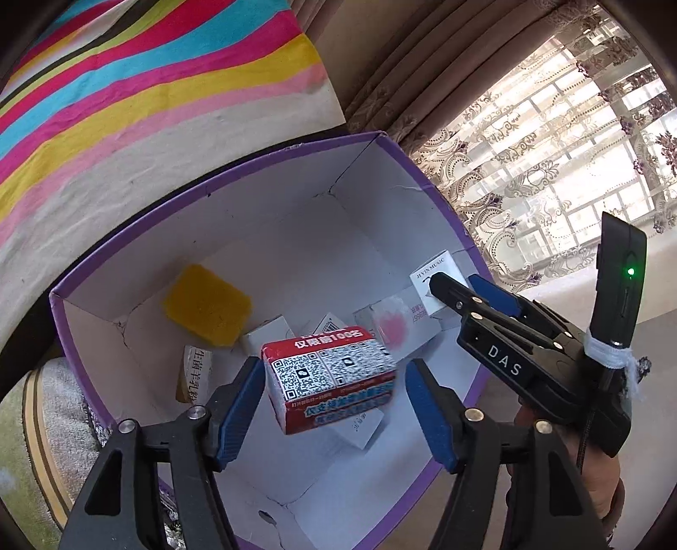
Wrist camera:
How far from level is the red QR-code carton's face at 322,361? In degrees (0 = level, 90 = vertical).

42 degrees

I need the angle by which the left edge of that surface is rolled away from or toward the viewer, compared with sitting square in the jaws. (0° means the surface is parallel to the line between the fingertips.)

4 degrees toward

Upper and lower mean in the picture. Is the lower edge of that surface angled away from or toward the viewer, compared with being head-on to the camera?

Toward

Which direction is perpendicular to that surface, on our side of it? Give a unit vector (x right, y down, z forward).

x=0.09, y=-0.86, z=-0.50

